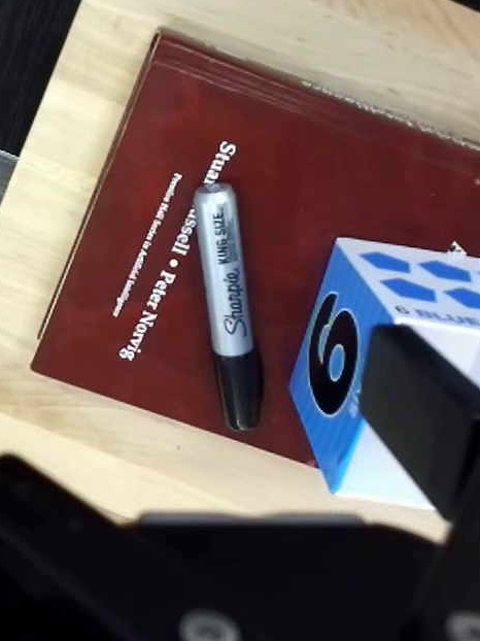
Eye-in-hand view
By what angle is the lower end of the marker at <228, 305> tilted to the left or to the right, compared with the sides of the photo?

8° right.

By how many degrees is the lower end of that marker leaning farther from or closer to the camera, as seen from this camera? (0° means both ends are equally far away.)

29° farther.

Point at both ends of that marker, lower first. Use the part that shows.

<246, 431> and <210, 183>

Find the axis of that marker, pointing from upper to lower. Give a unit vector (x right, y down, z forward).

x=0.11, y=0.86, z=0.49

